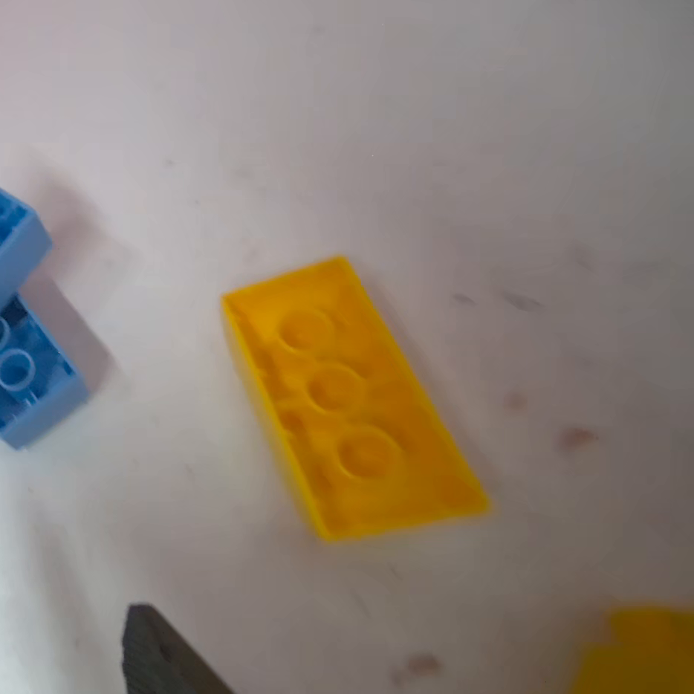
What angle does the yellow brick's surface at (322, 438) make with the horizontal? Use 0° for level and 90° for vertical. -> 0 deg
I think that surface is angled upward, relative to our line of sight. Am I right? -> yes
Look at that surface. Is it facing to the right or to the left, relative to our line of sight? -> right
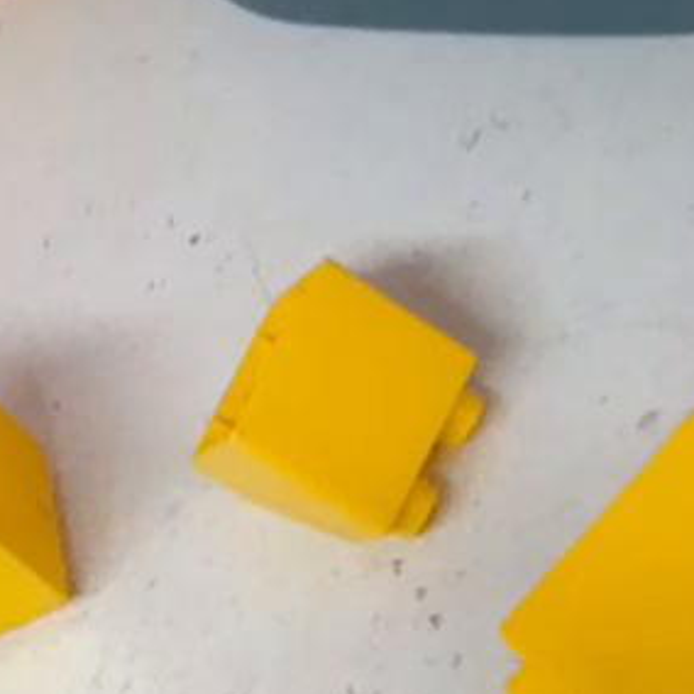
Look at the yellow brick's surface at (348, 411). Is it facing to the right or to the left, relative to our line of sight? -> right
